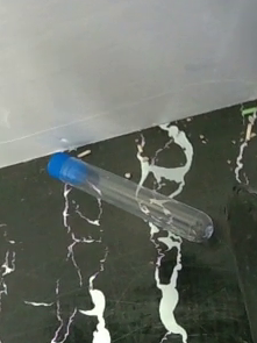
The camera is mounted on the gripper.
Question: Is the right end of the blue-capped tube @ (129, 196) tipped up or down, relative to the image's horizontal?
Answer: Down.

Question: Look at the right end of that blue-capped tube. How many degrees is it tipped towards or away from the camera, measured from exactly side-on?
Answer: 28° towards.

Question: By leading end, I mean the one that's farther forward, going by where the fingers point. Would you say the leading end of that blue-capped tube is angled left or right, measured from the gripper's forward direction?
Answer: Left.

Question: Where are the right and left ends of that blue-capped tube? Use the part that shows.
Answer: (212, 233) and (49, 161)

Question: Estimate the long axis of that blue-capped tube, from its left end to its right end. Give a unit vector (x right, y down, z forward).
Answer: x=0.82, y=0.33, z=-0.47

